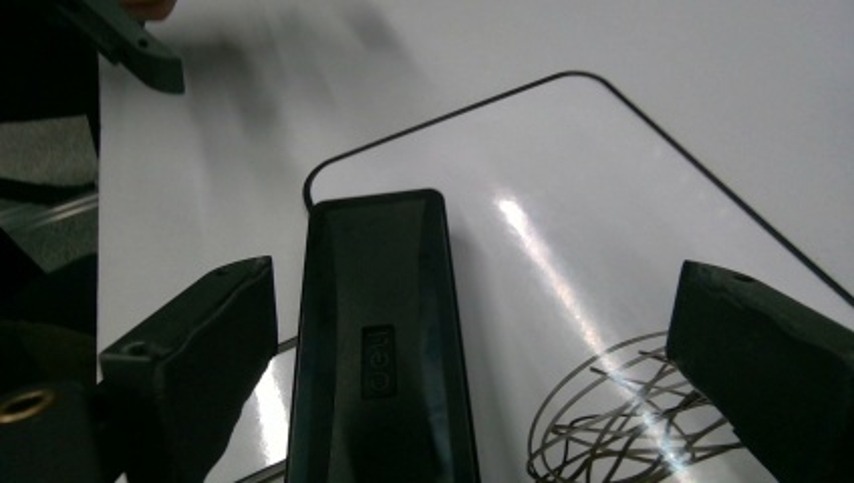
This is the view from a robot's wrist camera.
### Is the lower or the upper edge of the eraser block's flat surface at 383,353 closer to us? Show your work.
Normal (right, down, forward): (-0.09, -0.54, -0.83)
Result: lower

